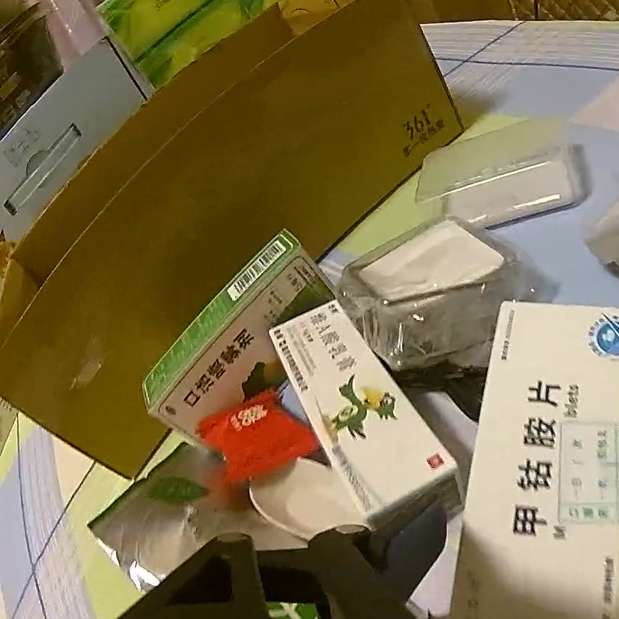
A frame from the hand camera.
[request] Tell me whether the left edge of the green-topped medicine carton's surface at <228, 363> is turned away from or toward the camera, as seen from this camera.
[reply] Toward.
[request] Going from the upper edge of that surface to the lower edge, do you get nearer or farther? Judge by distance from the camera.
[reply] Farther.
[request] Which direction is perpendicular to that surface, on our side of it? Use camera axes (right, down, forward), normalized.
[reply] [0.39, 0.29, -0.87]
